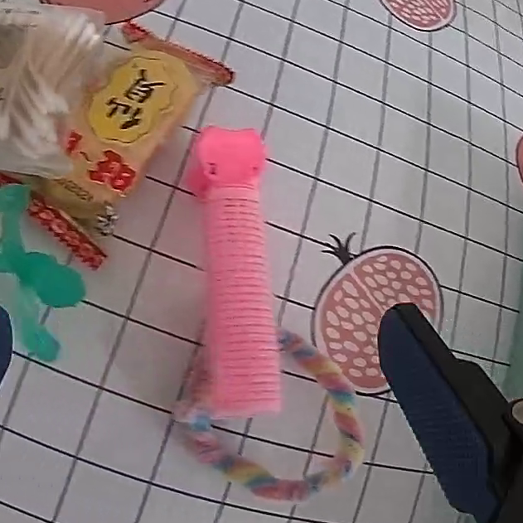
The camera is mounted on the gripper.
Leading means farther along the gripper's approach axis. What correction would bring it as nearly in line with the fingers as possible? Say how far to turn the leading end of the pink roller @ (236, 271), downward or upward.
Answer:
Turn it 44 degrees downward
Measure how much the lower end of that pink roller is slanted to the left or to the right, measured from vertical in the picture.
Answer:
4 degrees to the right
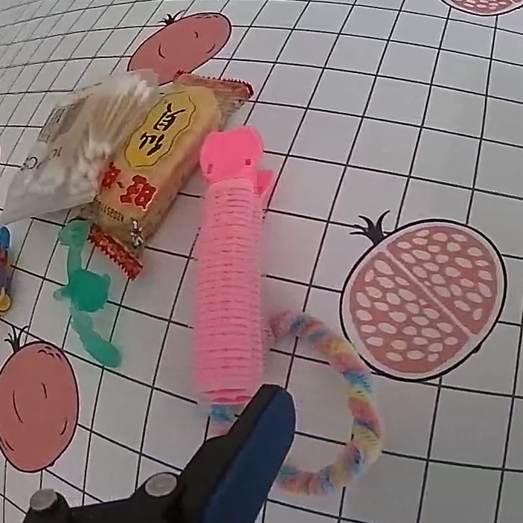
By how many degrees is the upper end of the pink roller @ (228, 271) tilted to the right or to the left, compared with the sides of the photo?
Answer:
1 degree to the right
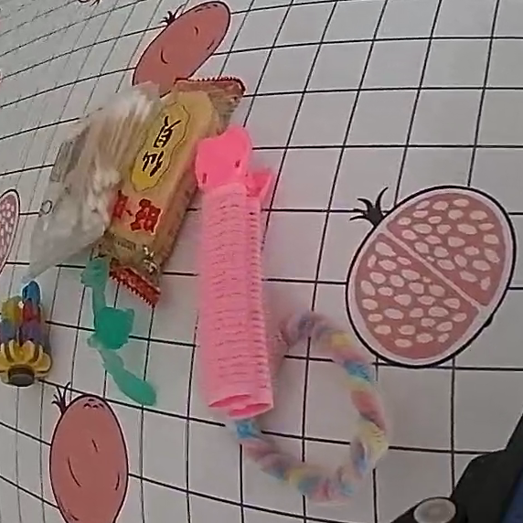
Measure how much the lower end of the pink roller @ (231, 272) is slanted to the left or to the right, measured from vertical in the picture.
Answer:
2 degrees to the right
